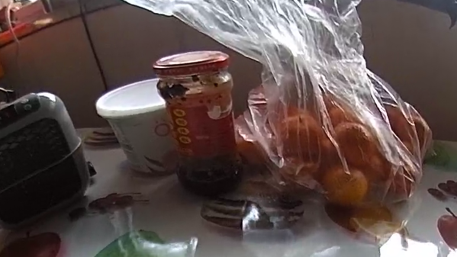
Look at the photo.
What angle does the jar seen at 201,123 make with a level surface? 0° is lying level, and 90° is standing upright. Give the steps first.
Ends: lower 215,195; upper 185,52
Axis, upper to lower (right, down, forward): [0.12, 0.92, 0.38]
Up: [-0.10, -0.91, -0.39]
Result: 89 degrees
